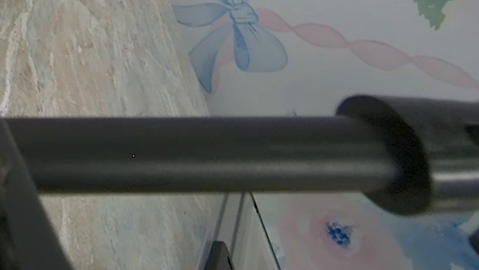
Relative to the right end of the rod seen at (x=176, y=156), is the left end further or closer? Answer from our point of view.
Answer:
closer
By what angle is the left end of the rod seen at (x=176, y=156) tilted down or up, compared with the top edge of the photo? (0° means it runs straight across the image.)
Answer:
0 deg
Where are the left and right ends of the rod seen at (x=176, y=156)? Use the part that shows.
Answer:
(x=7, y=156) and (x=394, y=155)
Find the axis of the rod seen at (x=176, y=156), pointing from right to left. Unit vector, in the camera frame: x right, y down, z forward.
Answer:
x=-0.85, y=0.11, z=-0.51
